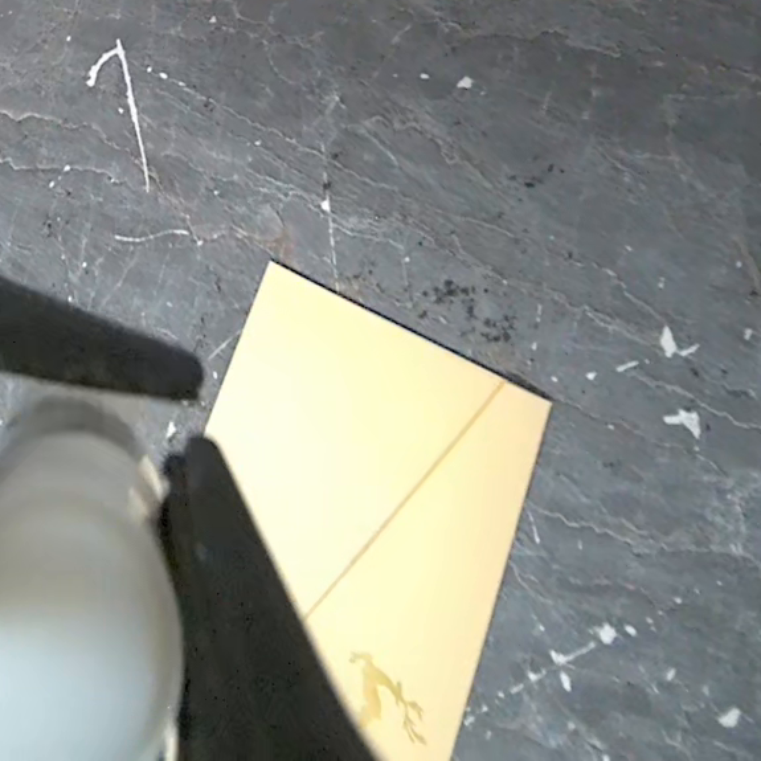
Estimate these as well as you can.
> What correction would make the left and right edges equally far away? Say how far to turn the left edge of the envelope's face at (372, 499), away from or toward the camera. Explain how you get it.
Normal (right, down, forward): x=0.05, y=-0.04, z=-1.00
Result: Turn it 2° away from the camera.
